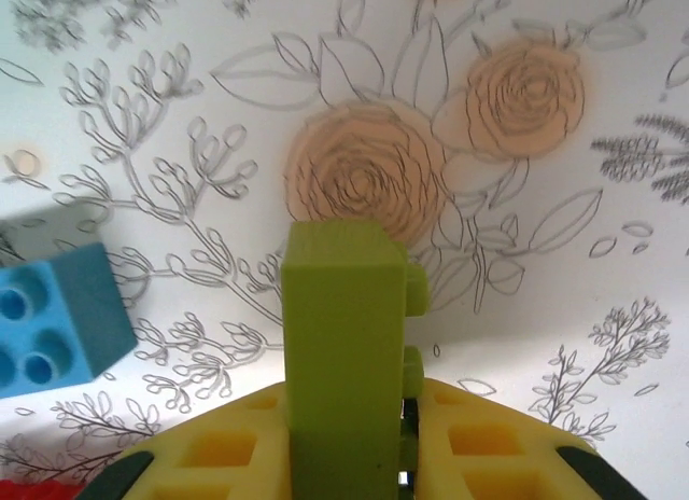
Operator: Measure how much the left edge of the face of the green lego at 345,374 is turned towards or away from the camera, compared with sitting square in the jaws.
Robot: 2° towards
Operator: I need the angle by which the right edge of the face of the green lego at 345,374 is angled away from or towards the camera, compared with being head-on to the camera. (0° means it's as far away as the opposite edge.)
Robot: 2° away
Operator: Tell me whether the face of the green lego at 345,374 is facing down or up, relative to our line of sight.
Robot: down
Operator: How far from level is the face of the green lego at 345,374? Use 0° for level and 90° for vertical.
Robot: 8°
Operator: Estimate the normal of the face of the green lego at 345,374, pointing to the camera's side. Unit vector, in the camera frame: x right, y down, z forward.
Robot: (0.04, 0.27, -0.96)
